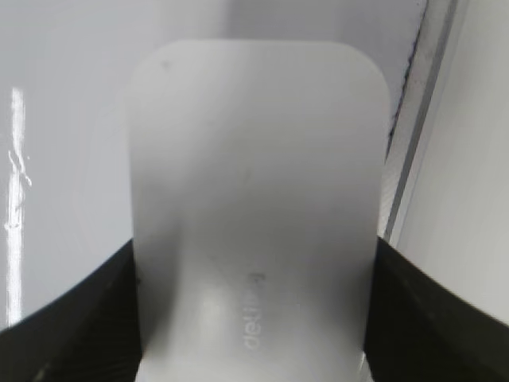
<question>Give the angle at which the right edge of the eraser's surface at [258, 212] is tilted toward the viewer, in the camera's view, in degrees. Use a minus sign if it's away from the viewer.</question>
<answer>0</answer>
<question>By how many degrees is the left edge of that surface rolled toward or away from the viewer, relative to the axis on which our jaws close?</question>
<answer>2° away</answer>
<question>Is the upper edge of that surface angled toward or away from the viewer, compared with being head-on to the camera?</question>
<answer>Toward</answer>
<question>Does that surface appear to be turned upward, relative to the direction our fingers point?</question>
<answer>Yes</answer>
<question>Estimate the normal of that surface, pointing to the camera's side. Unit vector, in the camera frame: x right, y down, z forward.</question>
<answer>x=-0.01, y=0.25, z=-0.97</answer>
